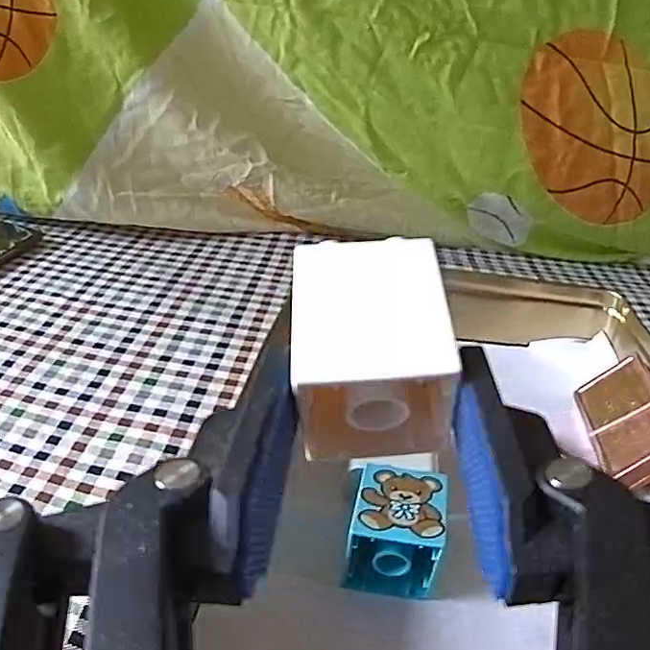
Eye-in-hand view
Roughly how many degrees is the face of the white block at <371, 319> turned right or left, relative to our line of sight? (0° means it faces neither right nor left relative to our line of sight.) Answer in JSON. {"direction": "none", "degrees": 0}
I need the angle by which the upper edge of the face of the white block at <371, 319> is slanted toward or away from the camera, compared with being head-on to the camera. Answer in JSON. {"direction": "away", "degrees": 40}
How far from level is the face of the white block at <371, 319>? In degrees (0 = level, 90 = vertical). 23 degrees
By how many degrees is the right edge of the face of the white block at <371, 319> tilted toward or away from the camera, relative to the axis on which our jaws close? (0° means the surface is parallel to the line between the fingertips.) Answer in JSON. {"direction": "toward", "degrees": 1}
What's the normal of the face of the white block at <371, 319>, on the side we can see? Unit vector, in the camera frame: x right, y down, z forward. (-0.06, -0.64, -0.77)
